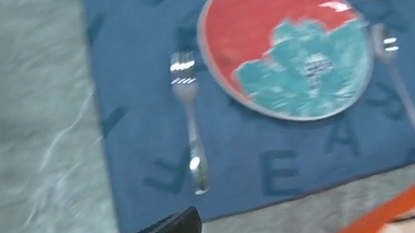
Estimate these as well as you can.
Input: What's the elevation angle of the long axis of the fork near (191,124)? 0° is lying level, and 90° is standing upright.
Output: 0 deg
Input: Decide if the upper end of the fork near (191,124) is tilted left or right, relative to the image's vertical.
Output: left
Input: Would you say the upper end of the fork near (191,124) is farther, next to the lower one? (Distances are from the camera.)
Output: yes
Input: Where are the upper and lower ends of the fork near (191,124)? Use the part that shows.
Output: (179,51) and (204,193)
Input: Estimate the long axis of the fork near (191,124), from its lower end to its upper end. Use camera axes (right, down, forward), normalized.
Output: (-0.15, -0.90, 0.40)
